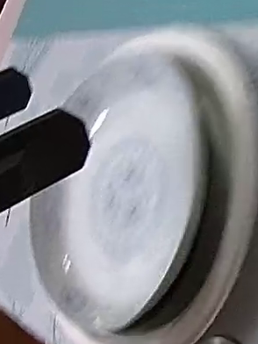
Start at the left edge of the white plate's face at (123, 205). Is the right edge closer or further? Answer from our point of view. closer
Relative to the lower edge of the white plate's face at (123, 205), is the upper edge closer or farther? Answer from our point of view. farther
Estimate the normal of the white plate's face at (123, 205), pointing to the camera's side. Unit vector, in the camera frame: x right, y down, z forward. x=-0.78, y=-0.21, z=-0.59
